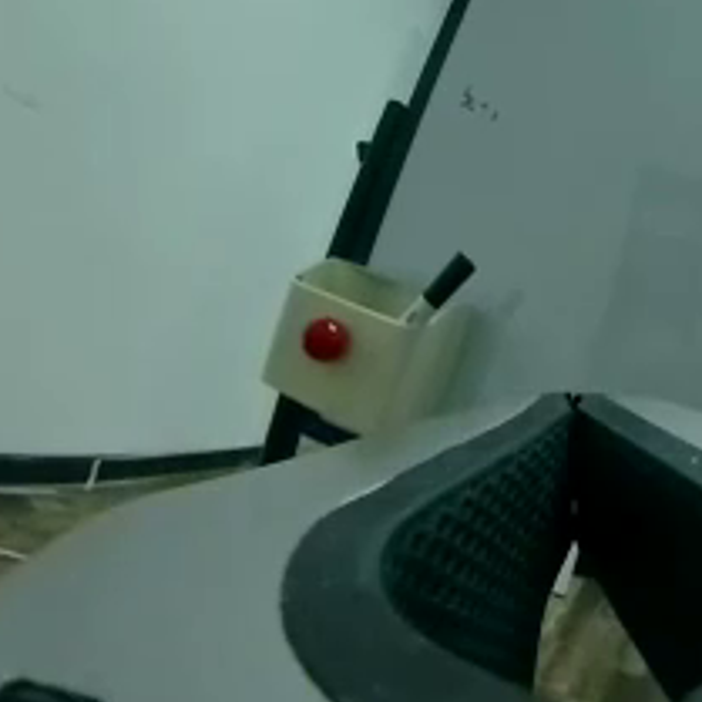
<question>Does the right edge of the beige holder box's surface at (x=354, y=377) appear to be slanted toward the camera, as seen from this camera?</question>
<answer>Yes.</answer>
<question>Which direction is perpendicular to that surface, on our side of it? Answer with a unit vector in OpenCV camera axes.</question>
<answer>[-0.46, 0.00, -0.89]</answer>
